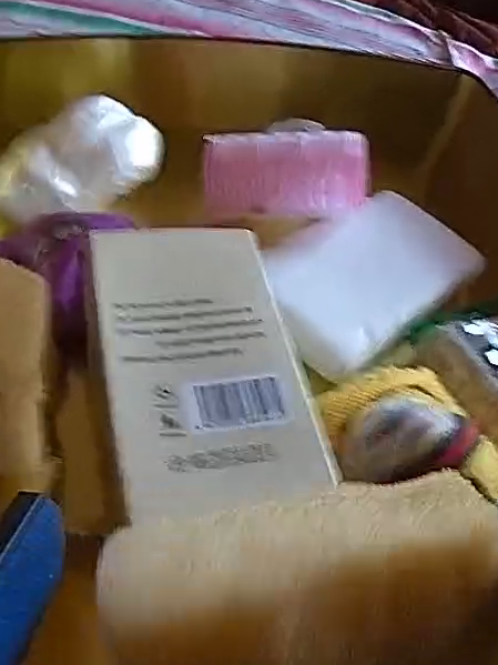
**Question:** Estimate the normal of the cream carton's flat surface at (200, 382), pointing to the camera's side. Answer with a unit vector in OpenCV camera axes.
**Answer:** [0.19, -0.65, -0.74]

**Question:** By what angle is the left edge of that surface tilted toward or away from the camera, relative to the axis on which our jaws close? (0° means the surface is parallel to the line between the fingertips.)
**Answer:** Toward by 12°.

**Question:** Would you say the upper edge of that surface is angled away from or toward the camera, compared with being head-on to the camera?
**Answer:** Away.

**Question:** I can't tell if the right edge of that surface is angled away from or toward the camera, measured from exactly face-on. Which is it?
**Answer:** Away.

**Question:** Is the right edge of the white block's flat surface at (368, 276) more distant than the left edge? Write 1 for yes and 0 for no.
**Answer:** 1

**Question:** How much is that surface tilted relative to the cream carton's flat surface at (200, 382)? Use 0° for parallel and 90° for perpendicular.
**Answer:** 2°.

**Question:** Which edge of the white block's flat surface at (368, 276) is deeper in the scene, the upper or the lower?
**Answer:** Upper.

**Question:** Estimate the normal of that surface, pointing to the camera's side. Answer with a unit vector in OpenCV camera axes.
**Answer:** [0.20, -0.62, -0.76]

